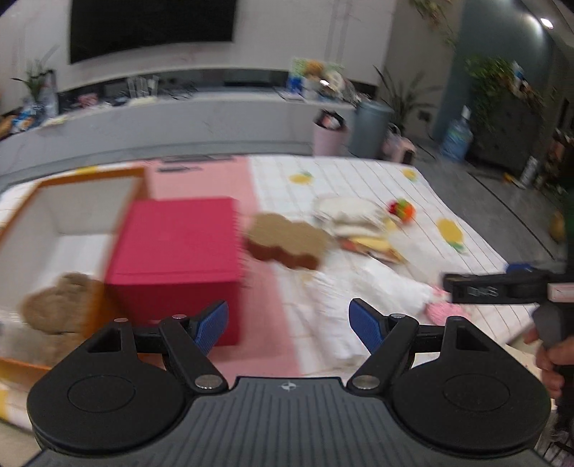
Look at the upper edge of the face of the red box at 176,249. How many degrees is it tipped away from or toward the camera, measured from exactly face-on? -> away from the camera by 46°
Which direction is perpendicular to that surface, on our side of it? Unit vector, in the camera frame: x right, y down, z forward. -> (0.13, -0.75, -0.65)
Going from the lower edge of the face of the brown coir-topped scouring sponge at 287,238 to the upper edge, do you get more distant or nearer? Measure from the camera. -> more distant
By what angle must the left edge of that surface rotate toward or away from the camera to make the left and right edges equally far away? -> turn it away from the camera by 11°
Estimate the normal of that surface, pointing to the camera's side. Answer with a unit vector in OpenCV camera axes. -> (0.13, -0.74, -0.66)
